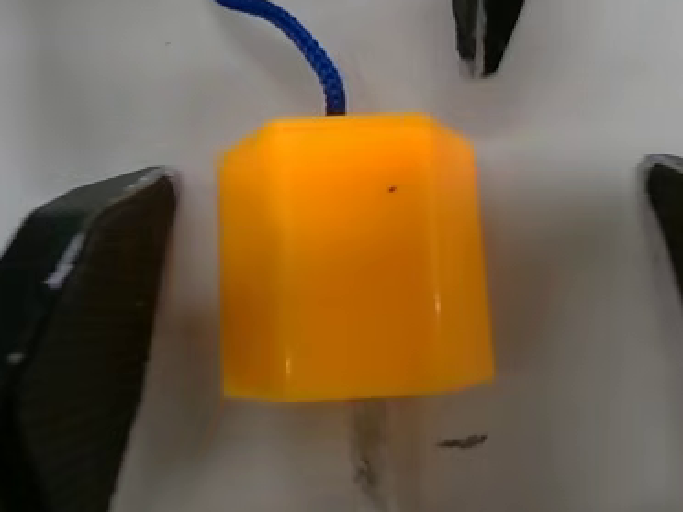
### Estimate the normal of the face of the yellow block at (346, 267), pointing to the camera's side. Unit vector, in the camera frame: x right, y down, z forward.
(0.01, -0.08, -1.00)

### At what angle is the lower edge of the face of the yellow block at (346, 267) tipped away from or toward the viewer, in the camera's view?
Toward by 4°.

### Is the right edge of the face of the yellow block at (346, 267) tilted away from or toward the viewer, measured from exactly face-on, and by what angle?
Away by 1°.

